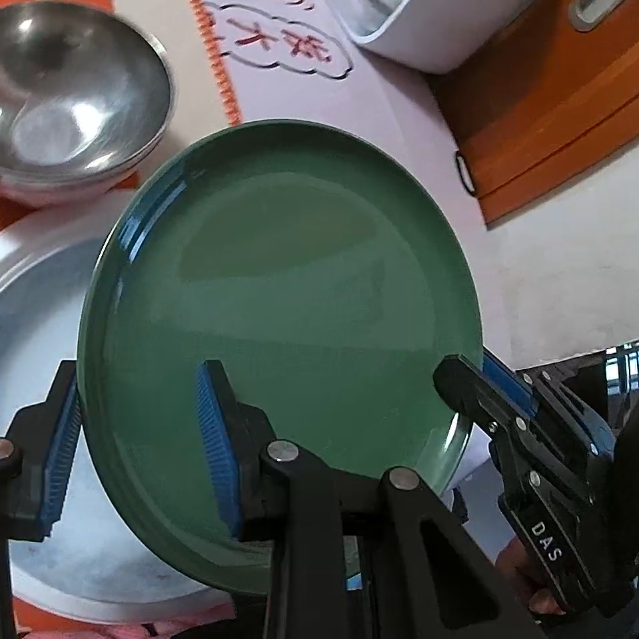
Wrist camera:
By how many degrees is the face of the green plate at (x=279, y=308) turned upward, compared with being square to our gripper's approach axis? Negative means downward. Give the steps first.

Normal (right, down, forward): (0.54, -0.02, -0.84)
Fingers: (-0.42, -0.37, 0.83)
Result: 23

